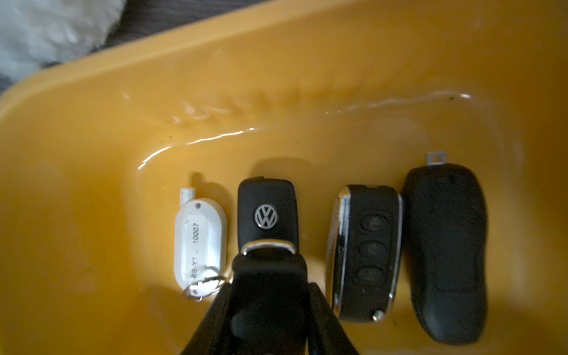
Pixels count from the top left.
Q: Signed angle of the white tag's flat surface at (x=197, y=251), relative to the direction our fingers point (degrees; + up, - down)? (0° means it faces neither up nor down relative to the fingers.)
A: 24
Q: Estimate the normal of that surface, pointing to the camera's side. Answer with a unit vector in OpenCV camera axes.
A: x=-0.02, y=0.05, z=-1.00
